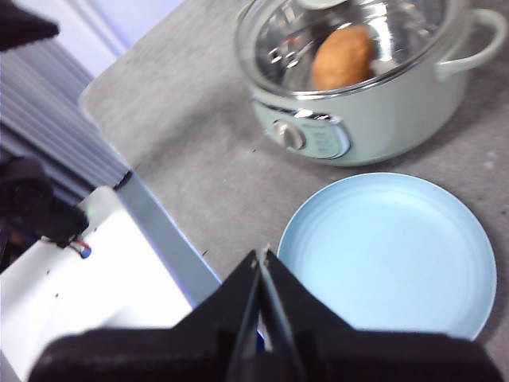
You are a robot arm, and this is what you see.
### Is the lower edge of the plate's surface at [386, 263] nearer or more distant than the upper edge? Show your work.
Normal (right, down, forward): [-0.39, -0.45, -0.80]
Result: nearer

